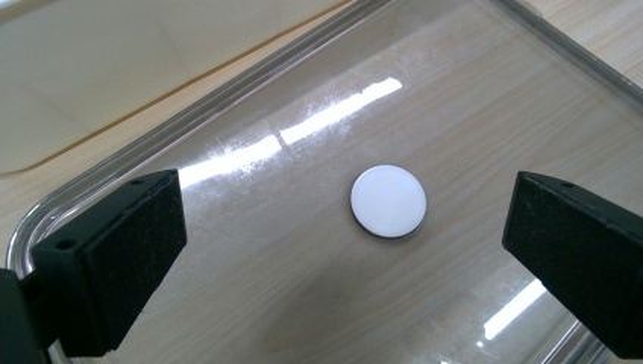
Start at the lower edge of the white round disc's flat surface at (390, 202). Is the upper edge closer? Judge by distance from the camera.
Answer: No.
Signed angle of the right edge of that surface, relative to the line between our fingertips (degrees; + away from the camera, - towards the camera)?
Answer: 1
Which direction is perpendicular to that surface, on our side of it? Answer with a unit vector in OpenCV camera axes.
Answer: x=0.01, y=-0.33, z=-0.94
